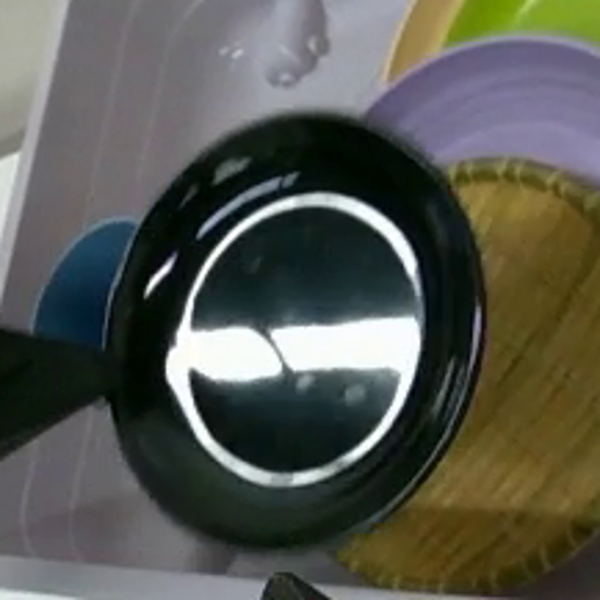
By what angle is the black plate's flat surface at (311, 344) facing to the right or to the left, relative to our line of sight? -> 39° to the left
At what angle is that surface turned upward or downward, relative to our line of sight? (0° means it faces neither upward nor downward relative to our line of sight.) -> 12° upward
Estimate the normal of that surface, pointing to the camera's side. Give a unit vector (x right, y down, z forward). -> [-0.63, -0.19, -0.76]
